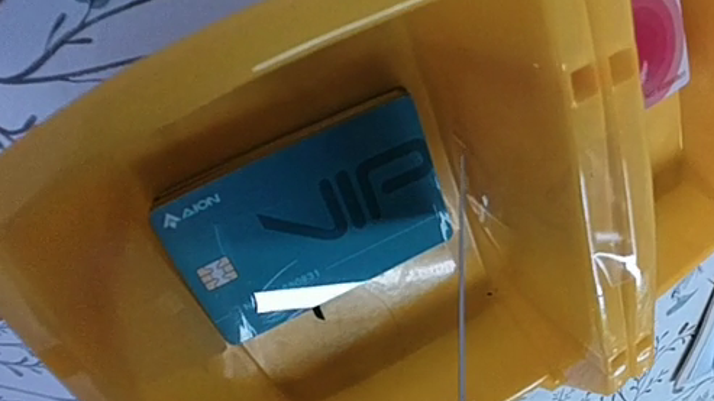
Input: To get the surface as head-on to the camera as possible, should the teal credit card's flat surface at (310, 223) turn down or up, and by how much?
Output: turn it 25 deg up
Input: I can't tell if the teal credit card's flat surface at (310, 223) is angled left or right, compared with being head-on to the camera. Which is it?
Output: right
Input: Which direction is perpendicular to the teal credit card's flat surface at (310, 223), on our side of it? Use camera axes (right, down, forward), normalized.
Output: (0.27, 0.38, -0.89)
